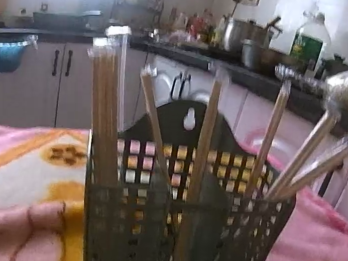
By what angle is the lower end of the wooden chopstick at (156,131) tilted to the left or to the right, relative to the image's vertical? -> to the right by 12°
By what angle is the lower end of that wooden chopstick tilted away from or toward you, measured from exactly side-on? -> away from me by 2°
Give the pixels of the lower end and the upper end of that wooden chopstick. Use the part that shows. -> (168,190) and (144,72)
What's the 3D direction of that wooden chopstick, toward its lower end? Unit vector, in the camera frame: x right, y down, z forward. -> (0.19, 0.98, 0.05)
